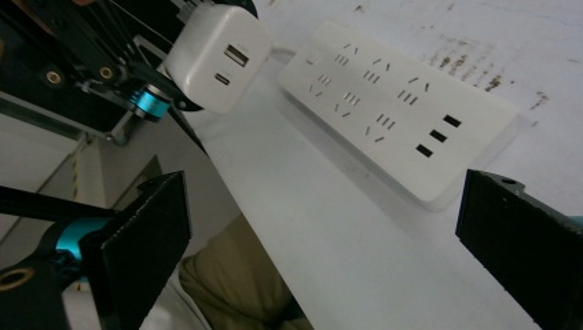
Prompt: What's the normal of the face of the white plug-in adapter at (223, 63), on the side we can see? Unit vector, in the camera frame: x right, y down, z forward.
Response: [0.40, 0.42, -0.82]

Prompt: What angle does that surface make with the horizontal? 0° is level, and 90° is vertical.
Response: 75°

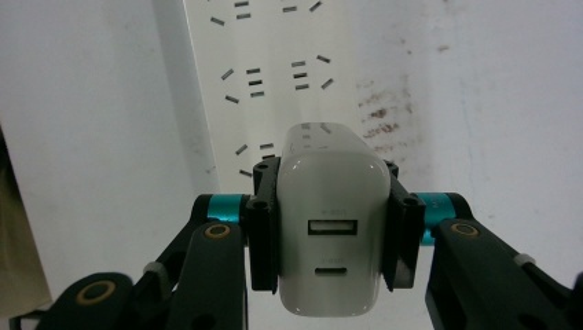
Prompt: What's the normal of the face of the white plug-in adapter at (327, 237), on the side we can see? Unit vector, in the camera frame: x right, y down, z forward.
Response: [0.01, 0.25, -0.97]

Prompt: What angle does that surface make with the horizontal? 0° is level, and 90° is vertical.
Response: 8°

